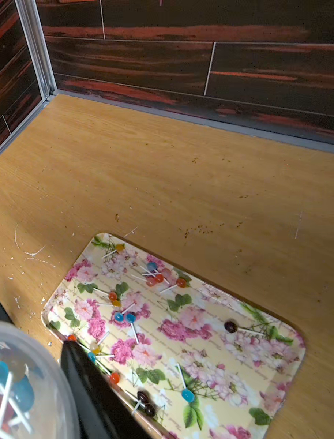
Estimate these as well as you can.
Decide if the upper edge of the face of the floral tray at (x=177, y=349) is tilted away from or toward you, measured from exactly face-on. away from me
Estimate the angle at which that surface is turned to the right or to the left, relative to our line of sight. 7 degrees to the right
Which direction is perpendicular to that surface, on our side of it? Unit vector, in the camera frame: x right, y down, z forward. x=0.07, y=-0.51, z=-0.86
